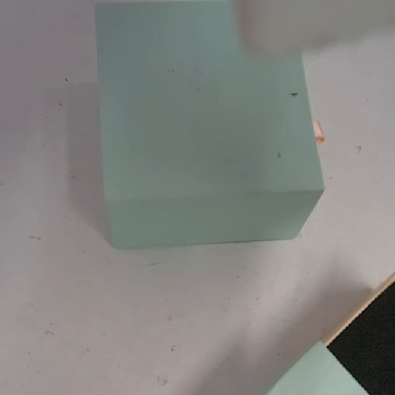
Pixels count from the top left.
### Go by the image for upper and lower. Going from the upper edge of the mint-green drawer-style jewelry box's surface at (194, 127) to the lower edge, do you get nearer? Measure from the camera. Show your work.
Normal (right, down, forward): (0.14, -0.50, -0.85)
Result: Yes.

